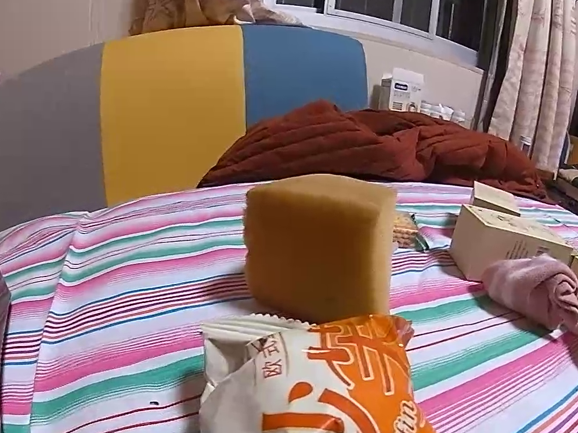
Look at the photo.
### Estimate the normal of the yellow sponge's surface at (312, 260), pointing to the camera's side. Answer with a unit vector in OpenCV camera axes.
x=-0.49, y=0.27, z=-0.83

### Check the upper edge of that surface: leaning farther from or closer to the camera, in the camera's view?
Closer.

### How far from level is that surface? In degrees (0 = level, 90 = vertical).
90 deg.

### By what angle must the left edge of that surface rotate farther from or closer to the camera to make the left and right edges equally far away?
Turn it closer to the camera by 28 deg.

